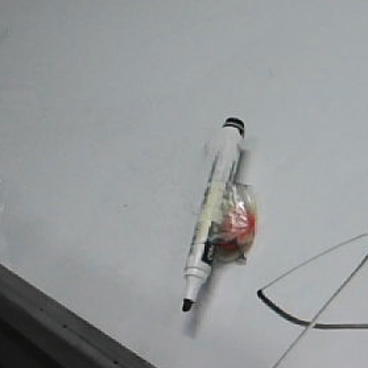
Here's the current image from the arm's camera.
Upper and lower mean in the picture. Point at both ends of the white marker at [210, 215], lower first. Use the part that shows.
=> [184, 310] and [236, 118]
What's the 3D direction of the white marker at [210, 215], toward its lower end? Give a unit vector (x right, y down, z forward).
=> x=-0.25, y=0.82, z=-0.52
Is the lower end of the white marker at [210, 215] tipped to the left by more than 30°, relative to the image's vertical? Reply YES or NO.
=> NO
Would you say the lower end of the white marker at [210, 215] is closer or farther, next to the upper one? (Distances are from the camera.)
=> closer
